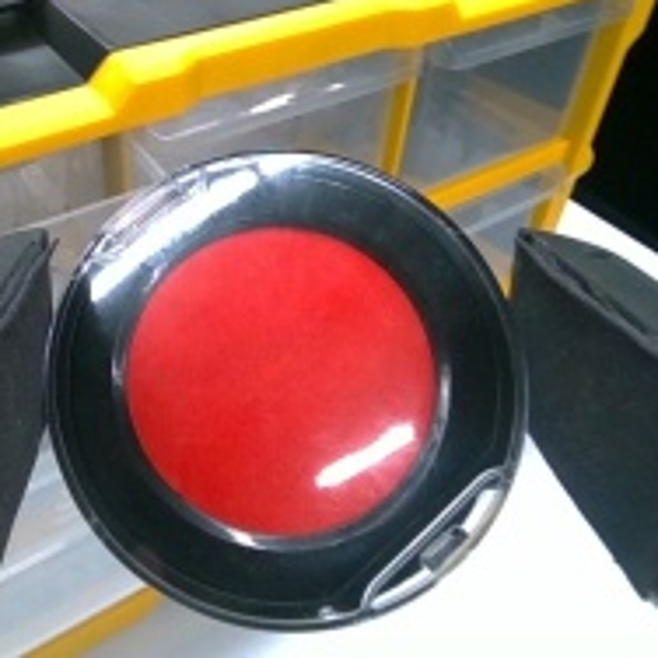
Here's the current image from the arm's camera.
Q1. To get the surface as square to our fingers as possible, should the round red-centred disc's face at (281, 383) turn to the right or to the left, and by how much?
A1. turn it to the left by 1°

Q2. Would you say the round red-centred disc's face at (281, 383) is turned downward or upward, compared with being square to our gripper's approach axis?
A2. upward

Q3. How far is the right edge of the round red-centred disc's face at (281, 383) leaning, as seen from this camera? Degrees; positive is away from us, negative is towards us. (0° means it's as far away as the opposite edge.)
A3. 7

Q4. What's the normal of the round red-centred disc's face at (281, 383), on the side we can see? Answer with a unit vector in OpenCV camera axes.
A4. (0.18, -0.19, -0.97)

